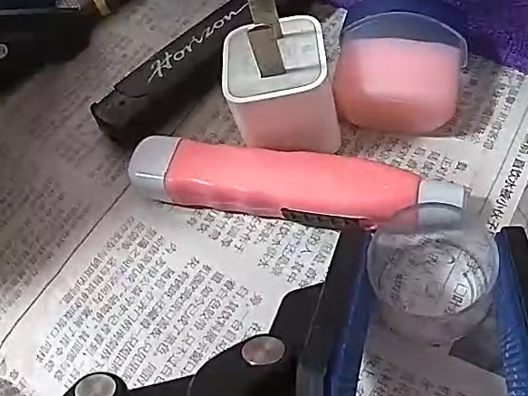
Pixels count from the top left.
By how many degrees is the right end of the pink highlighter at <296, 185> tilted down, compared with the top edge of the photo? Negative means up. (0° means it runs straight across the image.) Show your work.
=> Ends: right <465, 197>; left <128, 167>
Result: 5
